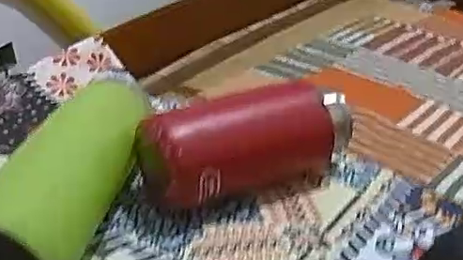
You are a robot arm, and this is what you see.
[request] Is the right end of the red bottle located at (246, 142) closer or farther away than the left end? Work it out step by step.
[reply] Ends: right (351, 115); left (142, 173)
Axis, left to right (right, down, forward): [0.88, -0.25, 0.40]
Result: Farther away
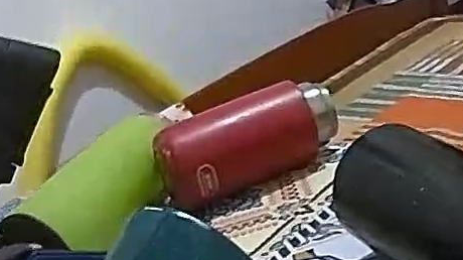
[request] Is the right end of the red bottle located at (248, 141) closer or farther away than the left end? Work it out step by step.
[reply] Ends: right (334, 104); left (164, 181)
Axis, left to right (right, down, forward): [0.90, -0.38, 0.24]
Result: Farther away
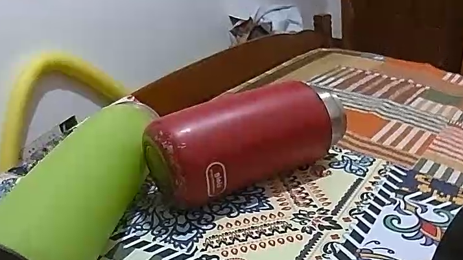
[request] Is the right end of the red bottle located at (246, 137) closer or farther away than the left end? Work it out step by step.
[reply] Ends: right (343, 109); left (151, 175)
Axis, left to right (right, down, forward): [0.86, -0.31, 0.41]
Result: Farther away
